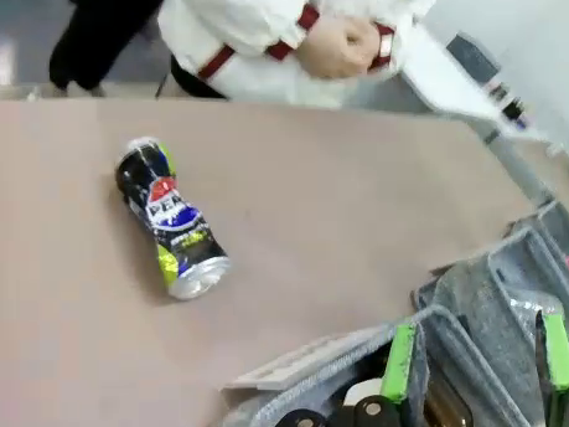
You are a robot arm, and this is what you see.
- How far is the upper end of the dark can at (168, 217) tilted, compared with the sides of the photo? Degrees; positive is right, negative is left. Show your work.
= Ends: upper (130, 142); lower (209, 290)
Result: -28
